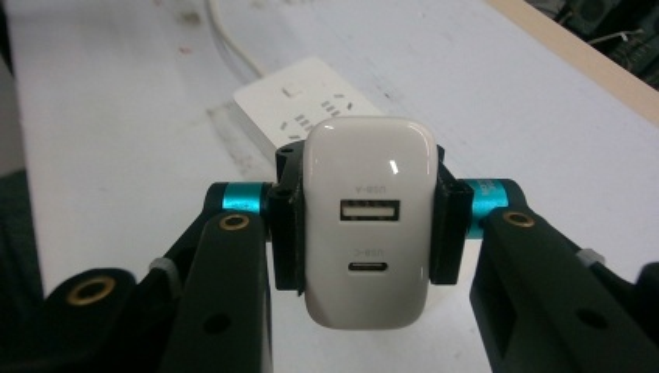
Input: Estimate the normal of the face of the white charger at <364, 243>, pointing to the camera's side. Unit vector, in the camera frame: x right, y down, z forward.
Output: x=-0.02, y=0.17, z=-0.98
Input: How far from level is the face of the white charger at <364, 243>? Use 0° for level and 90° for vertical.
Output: 43 degrees
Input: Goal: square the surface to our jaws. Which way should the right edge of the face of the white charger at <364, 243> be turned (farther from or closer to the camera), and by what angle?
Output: turn it farther from the camera by 1 degree
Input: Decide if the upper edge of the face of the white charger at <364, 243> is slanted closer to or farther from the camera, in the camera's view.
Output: closer to the camera
